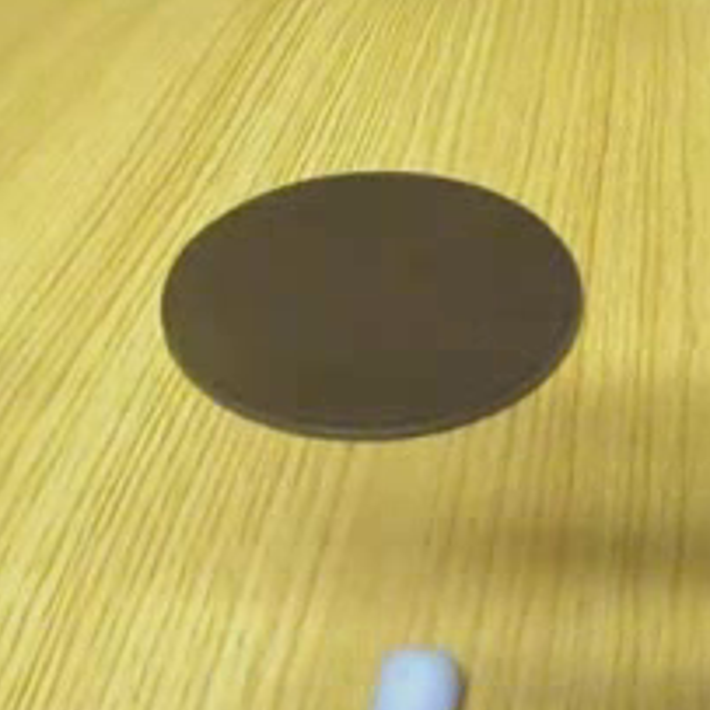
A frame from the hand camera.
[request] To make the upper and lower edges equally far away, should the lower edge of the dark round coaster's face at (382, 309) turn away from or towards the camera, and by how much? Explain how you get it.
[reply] Normal (right, down, forward): x=-0.05, y=-0.70, z=-0.71
Result: turn it away from the camera by 47°
